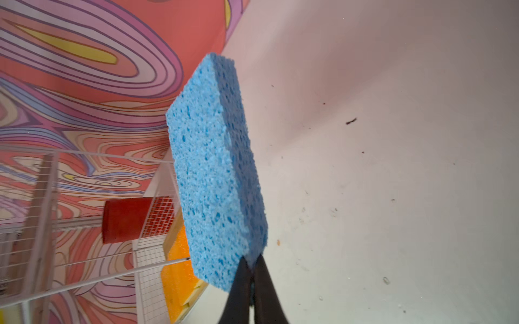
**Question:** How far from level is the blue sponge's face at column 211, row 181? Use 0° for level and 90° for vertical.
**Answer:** 10°

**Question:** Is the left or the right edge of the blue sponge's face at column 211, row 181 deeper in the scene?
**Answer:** the left edge

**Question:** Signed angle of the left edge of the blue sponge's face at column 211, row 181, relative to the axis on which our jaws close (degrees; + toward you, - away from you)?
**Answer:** -43

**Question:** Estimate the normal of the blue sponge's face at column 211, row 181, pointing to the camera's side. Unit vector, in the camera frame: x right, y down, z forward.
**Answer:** (-0.63, 0.09, -0.77)

